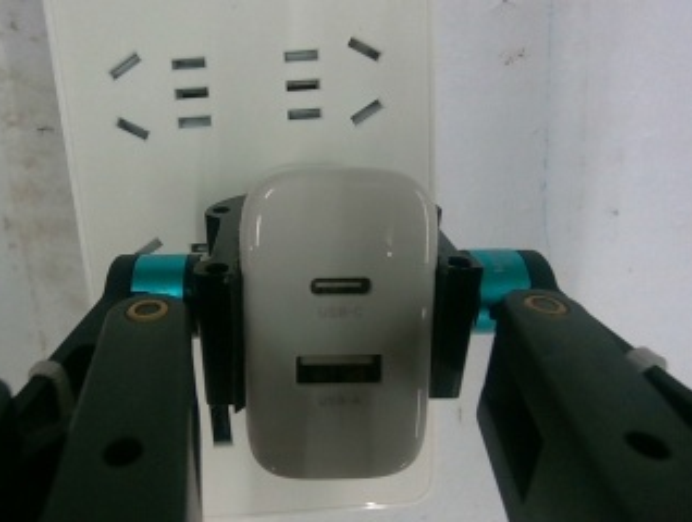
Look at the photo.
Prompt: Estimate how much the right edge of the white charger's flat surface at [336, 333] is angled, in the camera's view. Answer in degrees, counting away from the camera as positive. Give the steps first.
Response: Normal (right, down, forward): [0.12, 0.16, -0.98]
Result: 6

